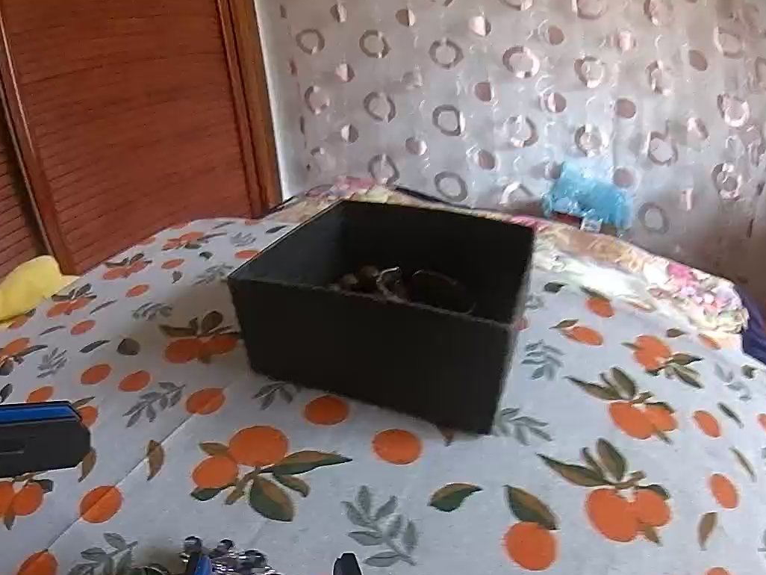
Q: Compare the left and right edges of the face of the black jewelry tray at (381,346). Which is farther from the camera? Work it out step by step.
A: Normal (right, down, forward): x=-0.35, y=0.43, z=-0.83
Result: the left edge
